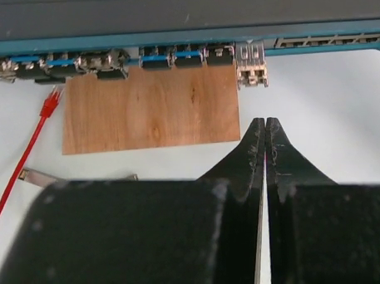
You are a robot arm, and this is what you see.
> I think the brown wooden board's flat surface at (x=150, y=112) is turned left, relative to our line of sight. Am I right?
yes
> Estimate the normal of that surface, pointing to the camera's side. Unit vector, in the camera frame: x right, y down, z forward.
(-0.09, -0.03, -1.00)
